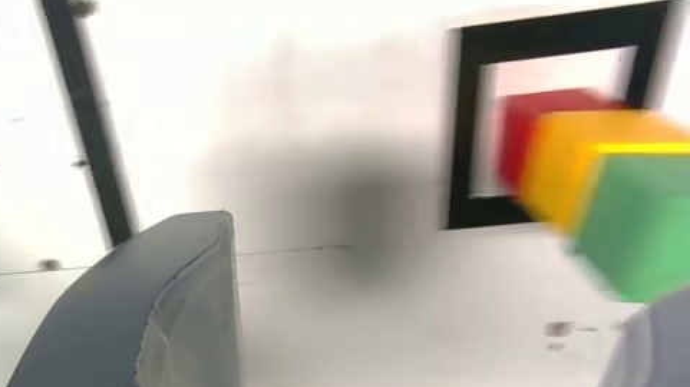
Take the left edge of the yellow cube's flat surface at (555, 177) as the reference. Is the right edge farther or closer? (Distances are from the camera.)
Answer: Closer.
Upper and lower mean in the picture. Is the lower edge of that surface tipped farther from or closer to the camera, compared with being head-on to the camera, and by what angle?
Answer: 7 deg farther from the camera.
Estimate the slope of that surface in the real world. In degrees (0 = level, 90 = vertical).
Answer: 89 deg.
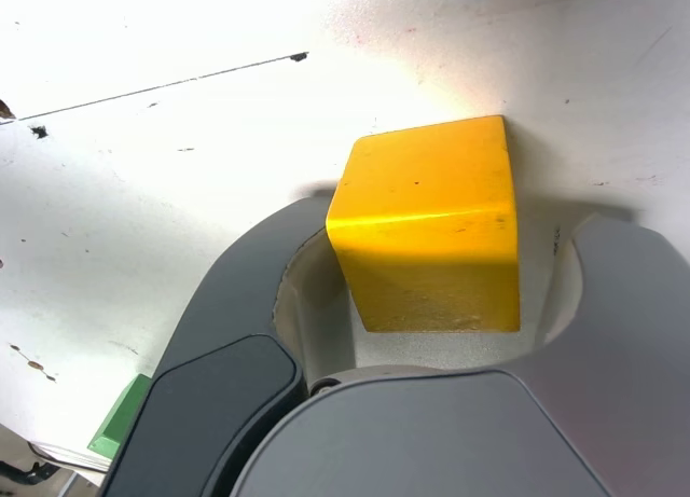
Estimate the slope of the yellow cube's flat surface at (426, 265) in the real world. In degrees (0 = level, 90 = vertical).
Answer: 2 deg.
